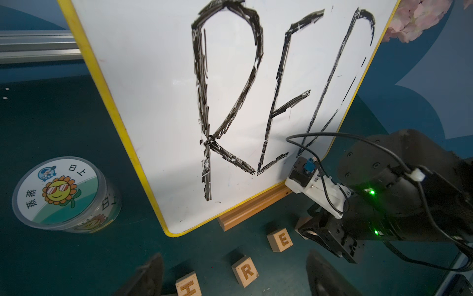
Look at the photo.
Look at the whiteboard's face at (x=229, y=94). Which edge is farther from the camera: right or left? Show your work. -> Normal (right, down, forward): (0.52, 0.52, -0.67)
Result: right
